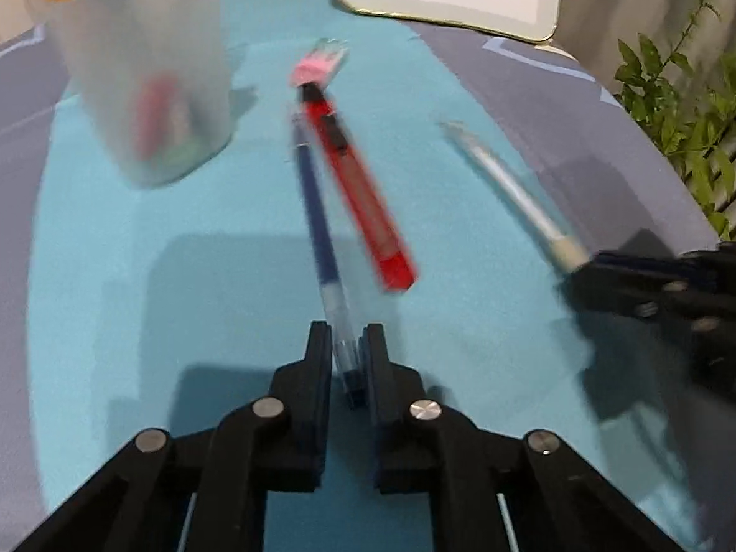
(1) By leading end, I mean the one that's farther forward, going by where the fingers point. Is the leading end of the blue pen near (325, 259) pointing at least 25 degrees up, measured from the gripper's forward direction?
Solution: Yep.
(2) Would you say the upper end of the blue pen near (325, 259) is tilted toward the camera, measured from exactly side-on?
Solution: Nope.
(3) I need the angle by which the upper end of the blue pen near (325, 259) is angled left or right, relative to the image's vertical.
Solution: 12 degrees left.
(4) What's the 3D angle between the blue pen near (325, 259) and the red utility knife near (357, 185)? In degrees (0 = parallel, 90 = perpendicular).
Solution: 9 degrees.
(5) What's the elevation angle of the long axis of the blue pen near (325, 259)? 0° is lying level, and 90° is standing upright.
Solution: 1 degree.
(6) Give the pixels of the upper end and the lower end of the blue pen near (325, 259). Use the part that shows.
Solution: (295, 113) and (358, 404)
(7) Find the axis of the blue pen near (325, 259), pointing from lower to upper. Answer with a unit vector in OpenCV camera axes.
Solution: x=-0.24, y=-0.88, z=0.42
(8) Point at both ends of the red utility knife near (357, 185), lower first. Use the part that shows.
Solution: (407, 289) and (306, 83)
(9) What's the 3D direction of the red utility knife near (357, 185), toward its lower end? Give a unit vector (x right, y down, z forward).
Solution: x=0.38, y=0.86, z=-0.35
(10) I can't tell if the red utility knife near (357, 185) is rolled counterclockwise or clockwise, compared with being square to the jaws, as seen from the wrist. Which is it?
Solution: Counterclockwise.
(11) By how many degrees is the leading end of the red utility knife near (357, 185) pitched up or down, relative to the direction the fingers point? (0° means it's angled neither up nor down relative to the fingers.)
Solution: 46 degrees up.
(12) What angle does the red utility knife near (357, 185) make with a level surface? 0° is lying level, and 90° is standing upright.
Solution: 1 degree.
